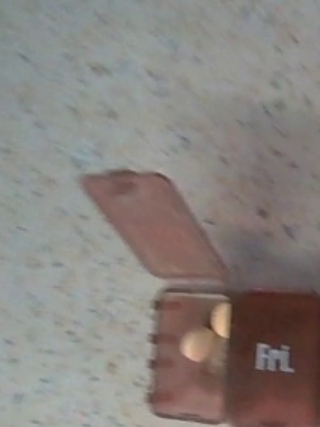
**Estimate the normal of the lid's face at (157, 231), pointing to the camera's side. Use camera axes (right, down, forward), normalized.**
x=-0.43, y=0.72, z=-0.54

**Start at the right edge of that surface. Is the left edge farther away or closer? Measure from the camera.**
farther away

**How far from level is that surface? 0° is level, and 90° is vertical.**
57 deg

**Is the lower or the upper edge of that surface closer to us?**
the upper edge

